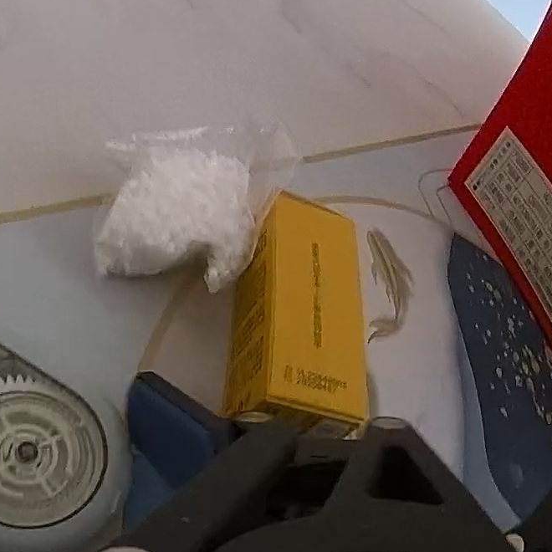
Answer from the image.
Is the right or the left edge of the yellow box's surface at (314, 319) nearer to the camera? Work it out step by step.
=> Normal (right, down, forward): [0.45, -0.56, -0.70]
Result: left
